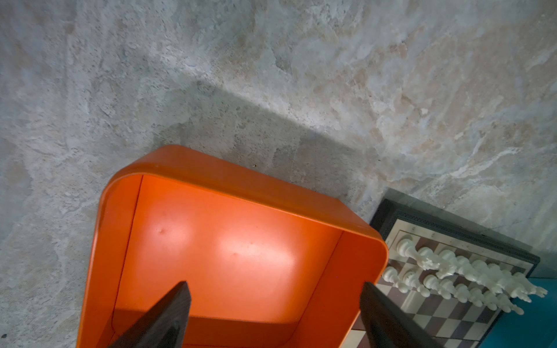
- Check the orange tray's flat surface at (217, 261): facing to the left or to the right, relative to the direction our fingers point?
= To the right.
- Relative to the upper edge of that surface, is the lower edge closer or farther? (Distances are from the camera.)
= Farther.
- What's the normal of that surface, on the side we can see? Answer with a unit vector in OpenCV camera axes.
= (0.22, 0.29, -0.93)
